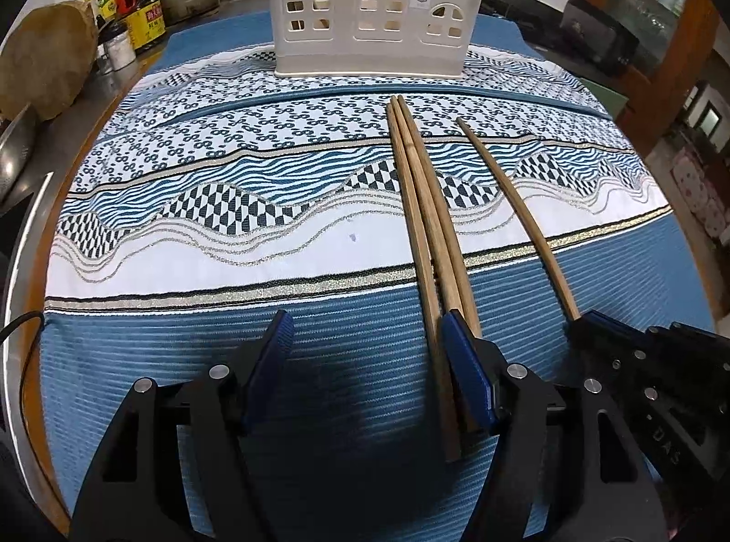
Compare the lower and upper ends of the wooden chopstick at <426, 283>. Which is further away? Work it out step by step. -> Ends: lower <451, 461>; upper <386, 104>
Axis, upper to lower (right, down, forward): (0.09, 0.92, -0.39)
Result: Upper
